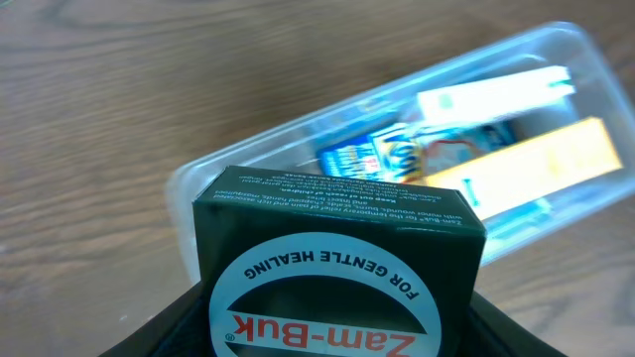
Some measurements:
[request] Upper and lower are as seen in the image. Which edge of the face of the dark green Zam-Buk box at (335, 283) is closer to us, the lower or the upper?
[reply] The upper edge.
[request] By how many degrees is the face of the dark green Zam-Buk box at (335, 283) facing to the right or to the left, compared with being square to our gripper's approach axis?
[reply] To the left by 4 deg.
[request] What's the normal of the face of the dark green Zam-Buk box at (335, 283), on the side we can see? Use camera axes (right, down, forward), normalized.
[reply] [-0.08, 0.28, -0.96]
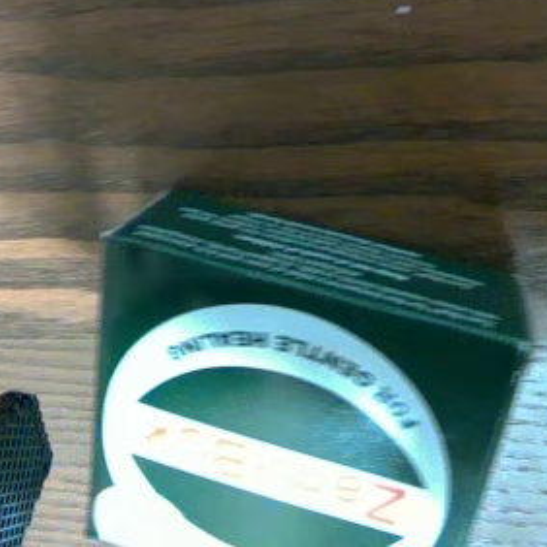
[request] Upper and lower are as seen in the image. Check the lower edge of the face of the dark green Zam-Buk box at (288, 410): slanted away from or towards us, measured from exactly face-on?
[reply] Away from us.
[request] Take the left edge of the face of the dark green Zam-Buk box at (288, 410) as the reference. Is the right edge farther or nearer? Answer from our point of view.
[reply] Nearer.
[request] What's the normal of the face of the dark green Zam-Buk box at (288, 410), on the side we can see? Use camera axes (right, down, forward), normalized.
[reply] [-0.26, 0.36, -0.90]
